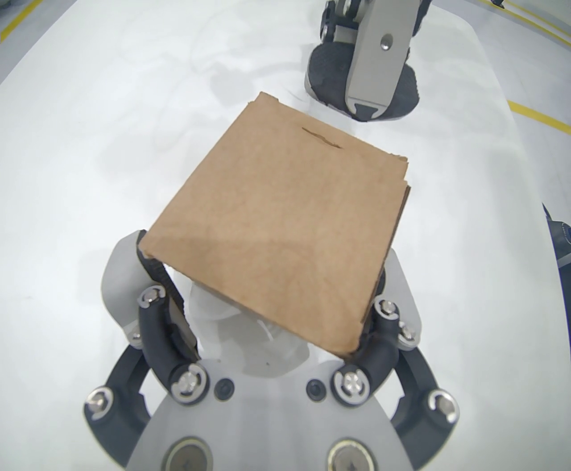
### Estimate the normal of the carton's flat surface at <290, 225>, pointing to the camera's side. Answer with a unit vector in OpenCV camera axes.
[0.18, -0.34, -0.92]

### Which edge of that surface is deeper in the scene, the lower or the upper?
The upper edge.

